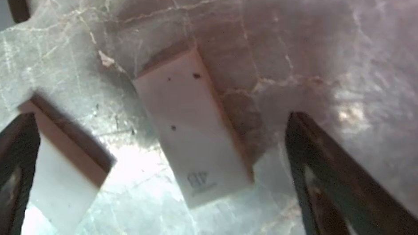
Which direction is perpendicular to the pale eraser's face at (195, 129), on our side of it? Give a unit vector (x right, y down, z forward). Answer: (-0.04, 0.46, -0.89)
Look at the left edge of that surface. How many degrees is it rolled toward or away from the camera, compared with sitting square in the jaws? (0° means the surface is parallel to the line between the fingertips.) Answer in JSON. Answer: {"direction": "away", "degrees": 10}
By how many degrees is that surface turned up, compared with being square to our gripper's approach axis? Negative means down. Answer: 24
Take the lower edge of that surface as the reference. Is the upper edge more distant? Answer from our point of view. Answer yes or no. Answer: no
